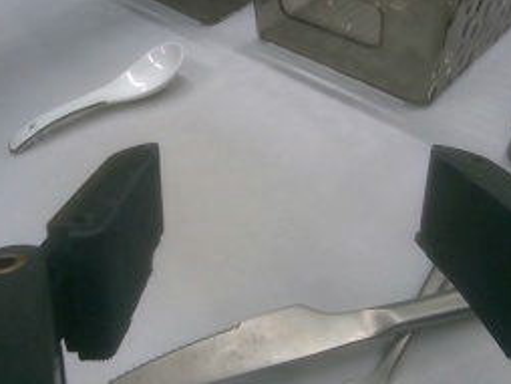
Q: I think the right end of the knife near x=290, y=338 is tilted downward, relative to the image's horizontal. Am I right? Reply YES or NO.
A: NO
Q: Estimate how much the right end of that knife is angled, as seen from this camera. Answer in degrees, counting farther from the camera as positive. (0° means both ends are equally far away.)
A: 11
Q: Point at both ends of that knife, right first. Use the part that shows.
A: x=468, y=303 and x=111, y=372
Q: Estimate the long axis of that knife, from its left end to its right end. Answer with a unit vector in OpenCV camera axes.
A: x=0.98, y=-0.14, z=0.15
